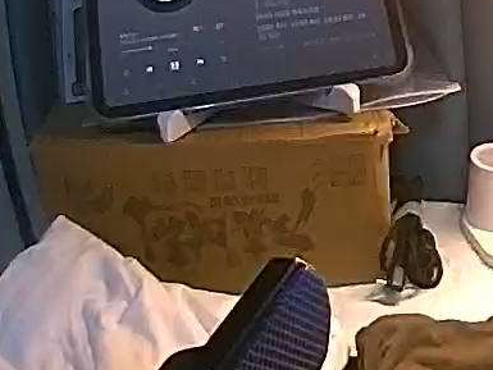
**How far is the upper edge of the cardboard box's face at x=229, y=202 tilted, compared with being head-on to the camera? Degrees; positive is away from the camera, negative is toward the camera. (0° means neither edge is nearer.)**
-28

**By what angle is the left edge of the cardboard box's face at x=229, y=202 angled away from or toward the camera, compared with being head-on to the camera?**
3° away from the camera.

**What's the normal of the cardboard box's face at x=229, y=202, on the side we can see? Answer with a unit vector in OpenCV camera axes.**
[-0.02, 0.44, -0.90]

